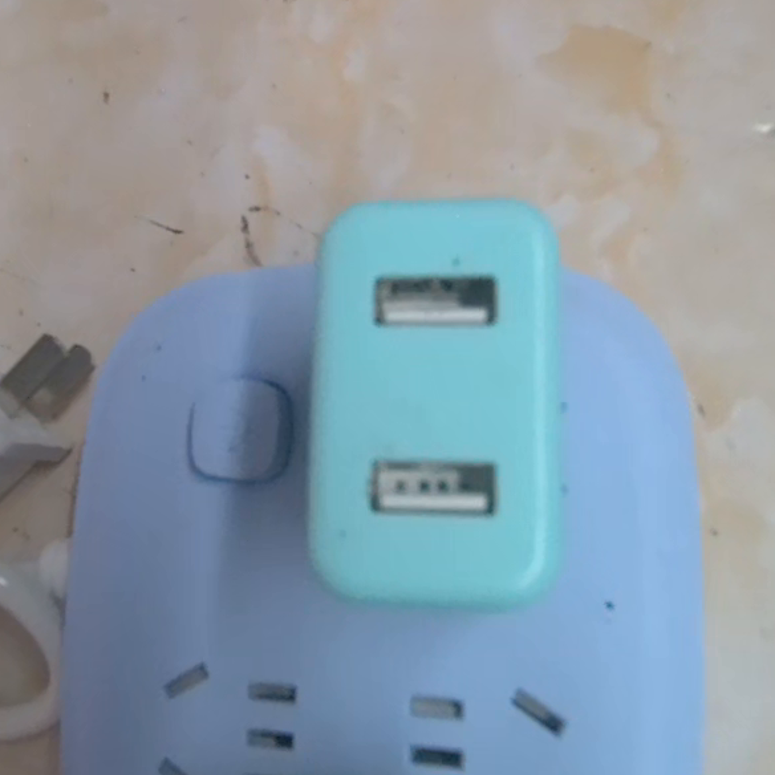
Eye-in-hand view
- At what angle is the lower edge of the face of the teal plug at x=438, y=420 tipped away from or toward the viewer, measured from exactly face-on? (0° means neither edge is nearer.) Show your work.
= Normal (right, down, forward): (-0.13, -0.16, -0.98)
Result: 7 degrees toward
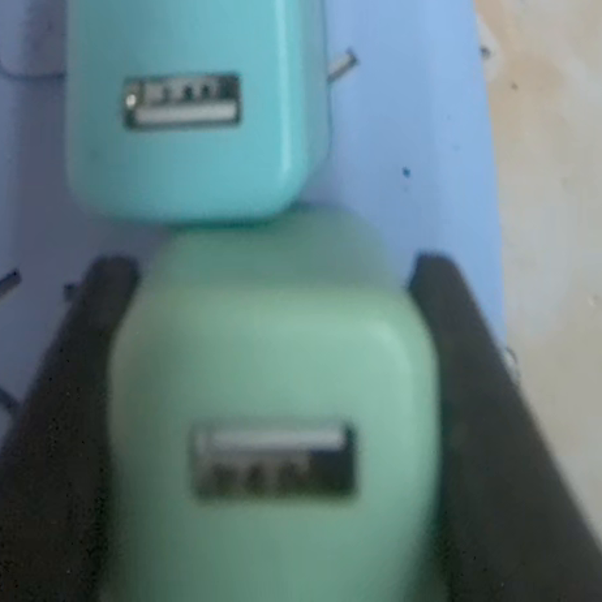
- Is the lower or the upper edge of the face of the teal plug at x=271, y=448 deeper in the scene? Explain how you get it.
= Normal (right, down, forward): (0.01, 0.28, -0.96)
Result: Lower
